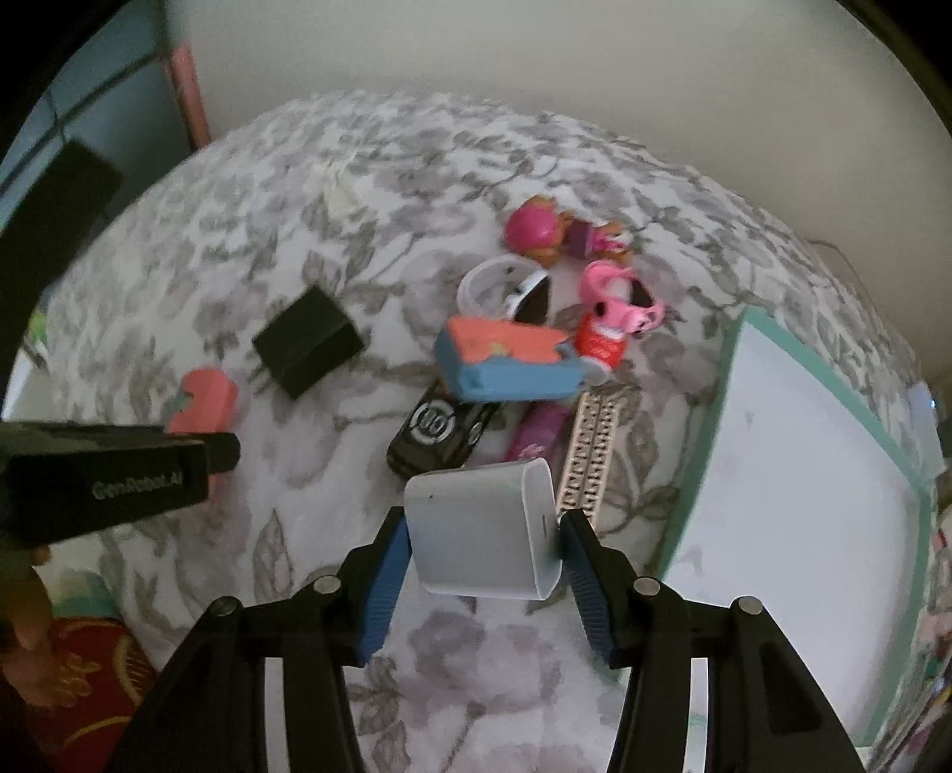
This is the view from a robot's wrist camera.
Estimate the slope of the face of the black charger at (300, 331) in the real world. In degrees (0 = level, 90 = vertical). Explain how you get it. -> Normal (right, down, forward): (-0.05, -0.42, -0.90)
Up: (0.01, -0.49, -0.87)
Result: 5 degrees
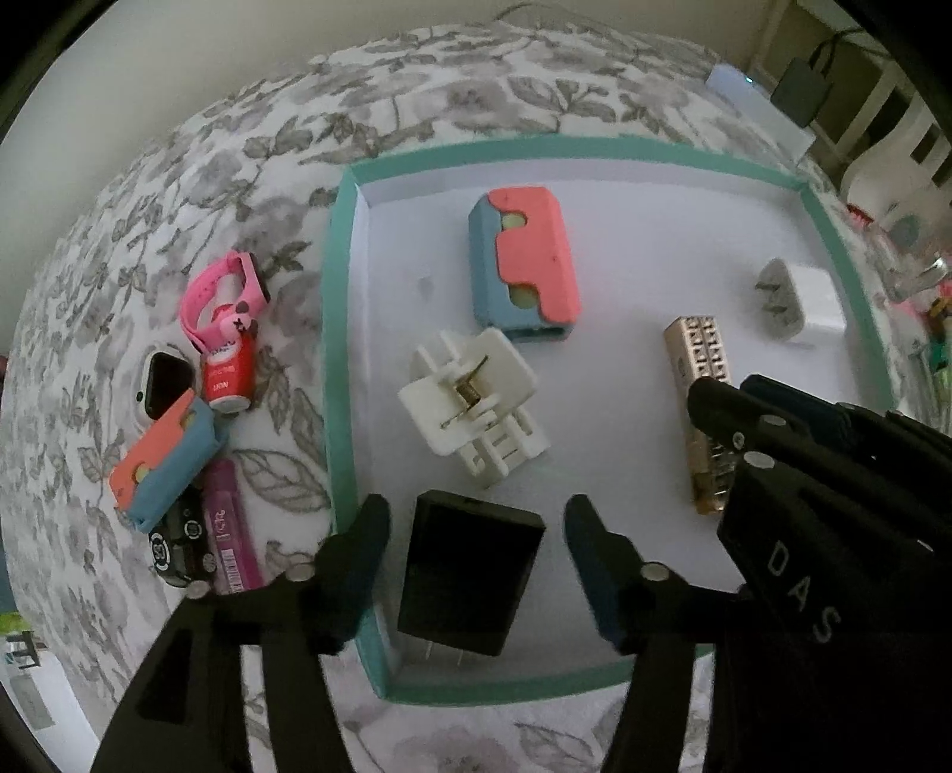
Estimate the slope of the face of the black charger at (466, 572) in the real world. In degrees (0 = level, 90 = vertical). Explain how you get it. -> Normal (right, down, forward): (-0.11, -0.10, -0.99)
Up: (-0.07, -0.23, -0.97)
Result: 8 degrees
